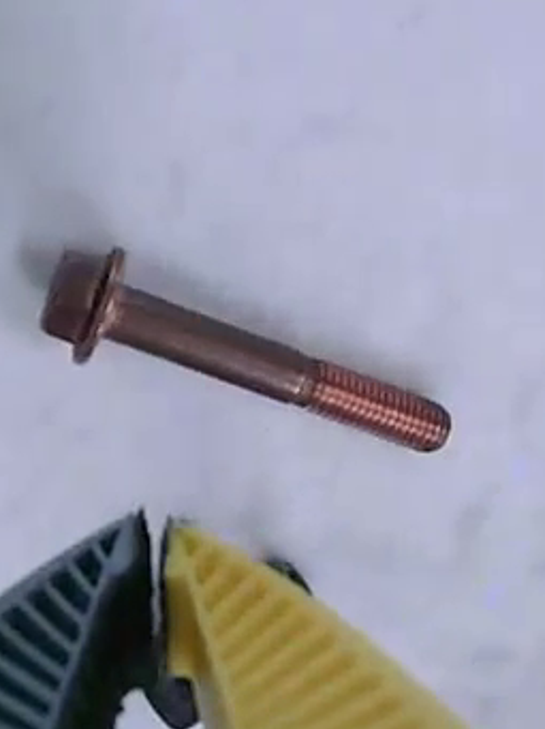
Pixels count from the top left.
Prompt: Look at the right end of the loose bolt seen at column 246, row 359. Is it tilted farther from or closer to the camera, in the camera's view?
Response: farther

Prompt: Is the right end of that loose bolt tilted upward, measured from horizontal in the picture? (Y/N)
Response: N

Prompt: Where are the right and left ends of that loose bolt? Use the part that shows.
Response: column 449, row 434 and column 47, row 286

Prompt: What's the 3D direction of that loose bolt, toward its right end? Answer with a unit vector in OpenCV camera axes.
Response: (0.91, 0.33, 0.25)

